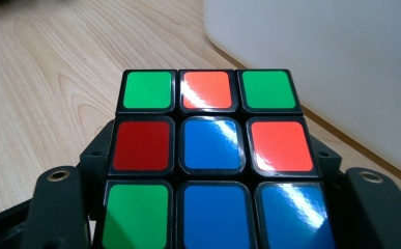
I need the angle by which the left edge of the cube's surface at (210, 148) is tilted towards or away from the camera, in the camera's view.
7° towards the camera

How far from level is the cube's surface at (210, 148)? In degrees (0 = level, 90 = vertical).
4°

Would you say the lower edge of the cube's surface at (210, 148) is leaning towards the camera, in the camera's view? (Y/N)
Y

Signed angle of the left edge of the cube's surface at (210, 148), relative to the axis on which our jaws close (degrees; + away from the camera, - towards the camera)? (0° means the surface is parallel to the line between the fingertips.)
1

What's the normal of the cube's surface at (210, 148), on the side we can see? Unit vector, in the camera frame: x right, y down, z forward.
x=0.07, y=-0.49, z=-0.87

